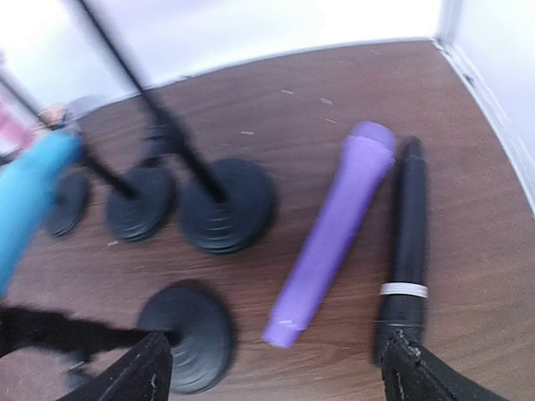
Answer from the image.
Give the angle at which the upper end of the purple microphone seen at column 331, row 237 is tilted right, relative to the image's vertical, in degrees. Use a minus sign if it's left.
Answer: 26
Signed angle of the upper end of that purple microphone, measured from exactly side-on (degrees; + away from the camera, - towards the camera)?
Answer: 17
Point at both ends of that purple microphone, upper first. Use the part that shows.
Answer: column 382, row 126 and column 273, row 345
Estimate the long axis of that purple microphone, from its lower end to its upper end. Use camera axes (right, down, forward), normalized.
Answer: (0.49, -0.84, 0.24)
